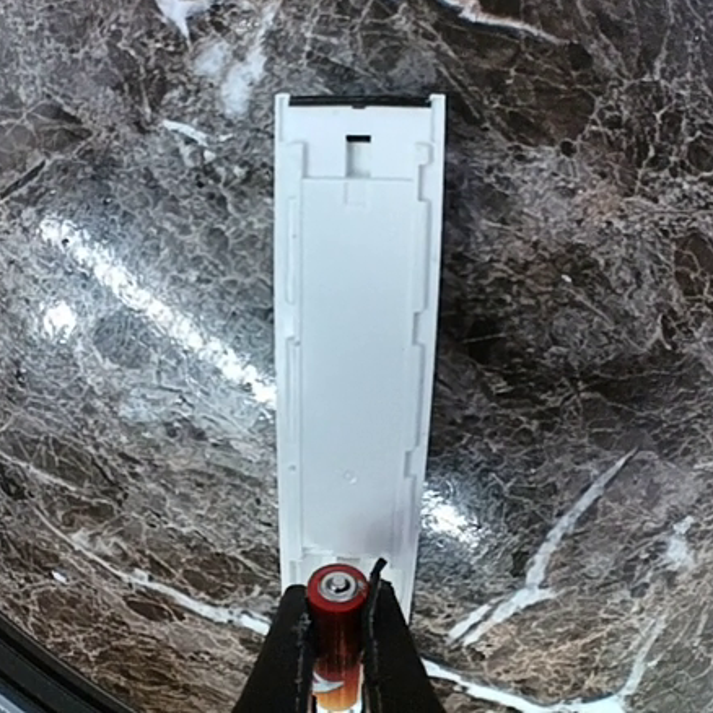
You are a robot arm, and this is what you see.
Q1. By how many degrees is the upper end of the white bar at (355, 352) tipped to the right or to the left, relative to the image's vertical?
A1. 3° right

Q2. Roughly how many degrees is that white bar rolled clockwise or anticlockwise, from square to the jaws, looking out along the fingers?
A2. 2° clockwise

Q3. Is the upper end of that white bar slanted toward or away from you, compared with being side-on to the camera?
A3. toward

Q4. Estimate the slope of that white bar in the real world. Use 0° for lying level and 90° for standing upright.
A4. 1°

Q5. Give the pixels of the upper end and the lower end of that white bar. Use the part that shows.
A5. (365, 92) and (342, 612)

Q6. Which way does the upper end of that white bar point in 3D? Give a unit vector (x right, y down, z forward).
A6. (0.04, -0.96, -0.29)

